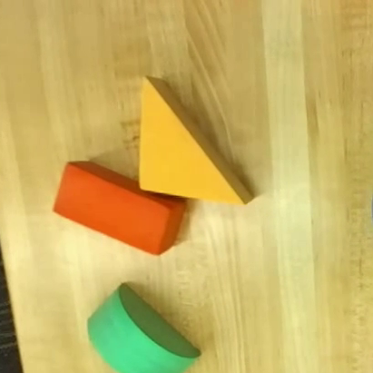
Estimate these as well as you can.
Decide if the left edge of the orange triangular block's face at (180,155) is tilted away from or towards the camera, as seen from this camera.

Away

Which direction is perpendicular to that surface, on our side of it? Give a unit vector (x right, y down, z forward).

(-0.19, 0.03, -0.98)

